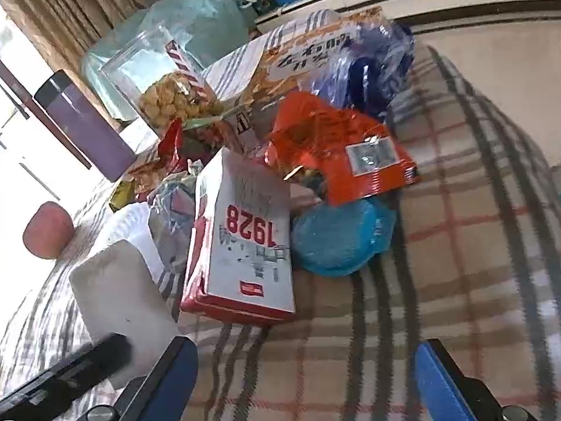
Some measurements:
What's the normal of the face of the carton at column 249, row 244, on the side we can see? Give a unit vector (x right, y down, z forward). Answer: (0.59, -0.41, -0.69)
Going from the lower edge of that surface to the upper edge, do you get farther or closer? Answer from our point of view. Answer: farther
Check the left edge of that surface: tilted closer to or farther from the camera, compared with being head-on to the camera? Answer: closer to the camera
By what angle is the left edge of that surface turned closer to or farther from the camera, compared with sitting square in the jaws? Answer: closer to the camera by 39 degrees
